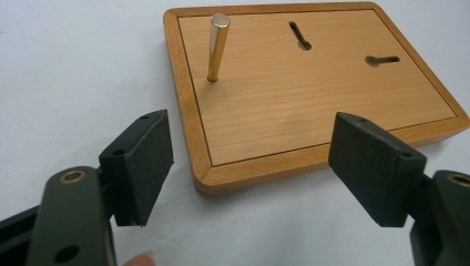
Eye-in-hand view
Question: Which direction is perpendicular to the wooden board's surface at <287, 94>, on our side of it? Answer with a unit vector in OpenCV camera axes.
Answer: x=0.15, y=-0.46, z=-0.88

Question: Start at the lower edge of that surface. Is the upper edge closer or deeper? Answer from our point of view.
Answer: deeper

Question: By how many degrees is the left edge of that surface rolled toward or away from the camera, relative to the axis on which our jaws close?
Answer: 9° toward

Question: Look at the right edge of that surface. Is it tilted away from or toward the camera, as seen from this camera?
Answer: away

